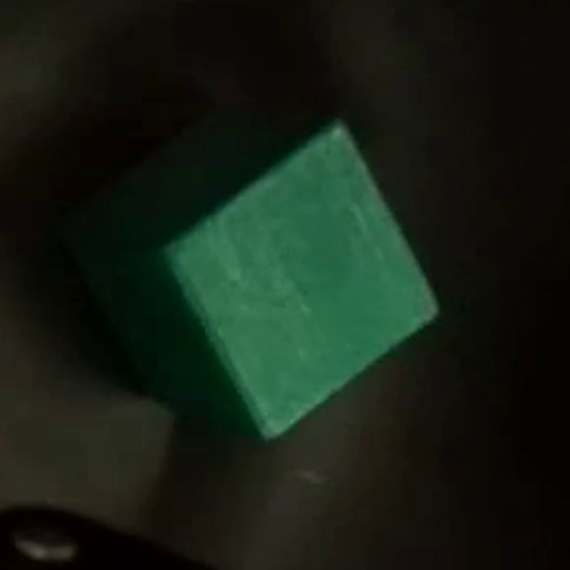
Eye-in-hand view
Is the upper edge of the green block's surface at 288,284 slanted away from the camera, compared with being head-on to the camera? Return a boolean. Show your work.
Normal (right, down, forward): (0.59, 0.21, -0.78)
Result: False
